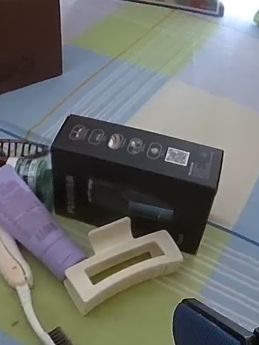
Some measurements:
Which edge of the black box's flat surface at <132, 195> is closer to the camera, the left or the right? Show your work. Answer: Normal (right, down, forward): (-0.27, 0.63, -0.73)
Result: the right edge
